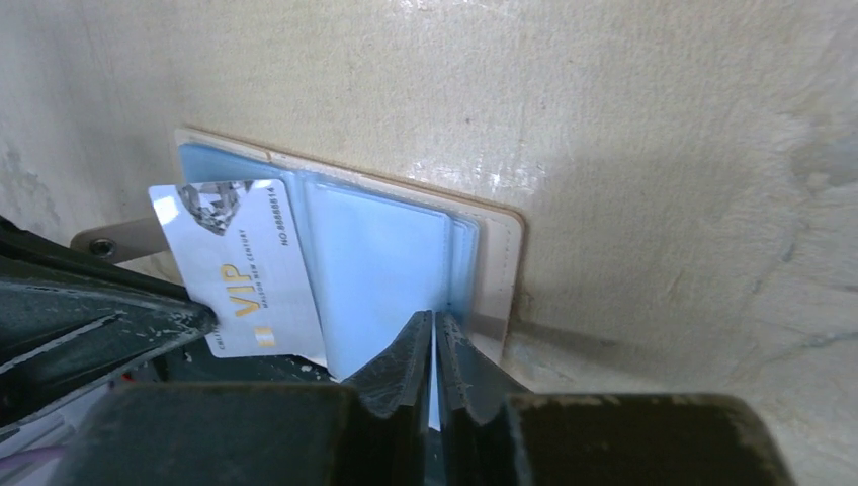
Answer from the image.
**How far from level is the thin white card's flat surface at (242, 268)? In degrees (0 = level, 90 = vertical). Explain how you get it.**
Normal (right, down, forward): (-0.03, 0.53, -0.85)
Up: (-0.50, 0.42, -0.76)
Result: 28 degrees

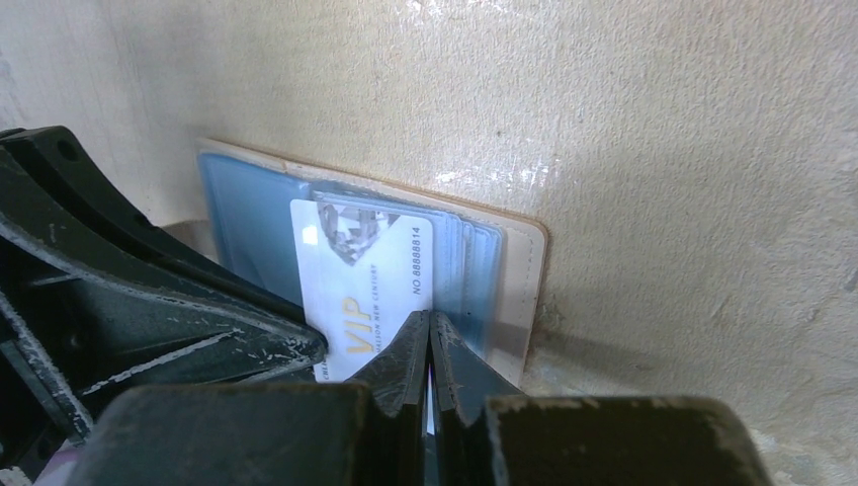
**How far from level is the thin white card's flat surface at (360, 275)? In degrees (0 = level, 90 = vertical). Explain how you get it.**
Normal (right, down, forward): (-0.39, 0.35, -0.85)
Up: (-0.53, 0.41, -0.74)
Result: 11 degrees

